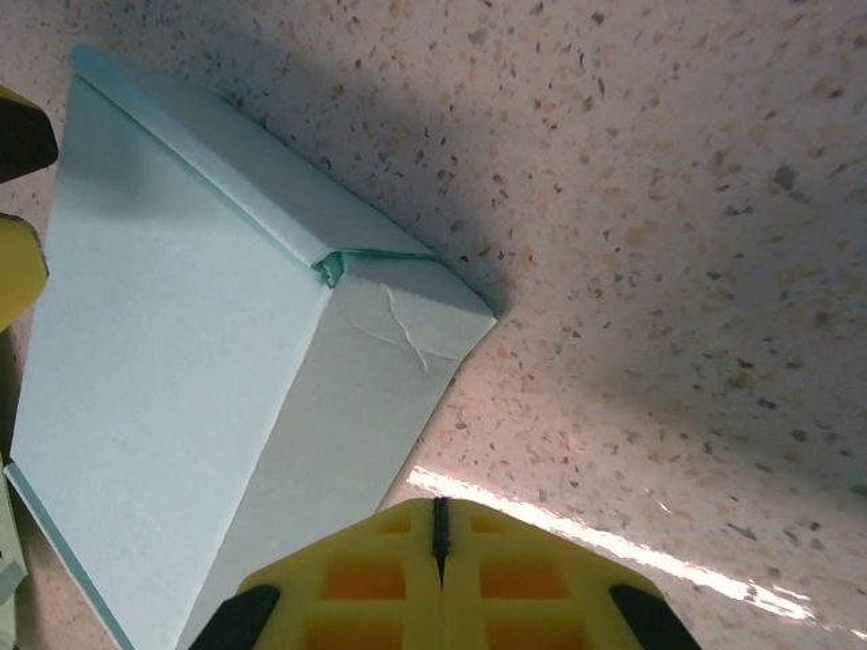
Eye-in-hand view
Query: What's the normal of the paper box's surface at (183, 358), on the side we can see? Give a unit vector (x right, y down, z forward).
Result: x=-0.53, y=0.12, z=-0.84
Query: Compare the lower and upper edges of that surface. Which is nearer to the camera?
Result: The upper edge
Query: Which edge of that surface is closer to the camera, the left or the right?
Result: The right edge
